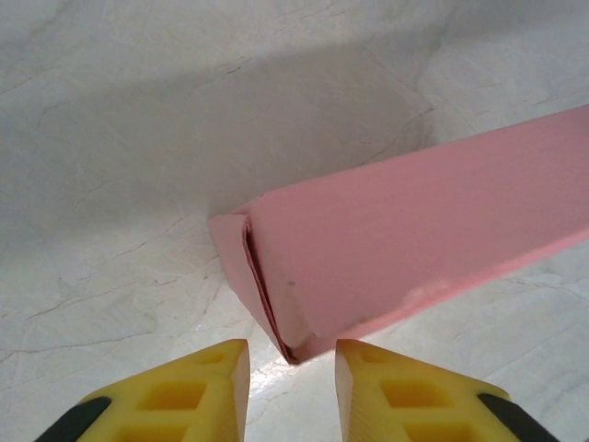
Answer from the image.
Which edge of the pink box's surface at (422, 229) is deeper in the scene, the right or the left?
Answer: the right edge
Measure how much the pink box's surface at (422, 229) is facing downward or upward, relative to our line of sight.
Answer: 37 deg upward
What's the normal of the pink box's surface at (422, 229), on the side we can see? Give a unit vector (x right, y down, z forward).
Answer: (0.14, -0.56, -0.81)
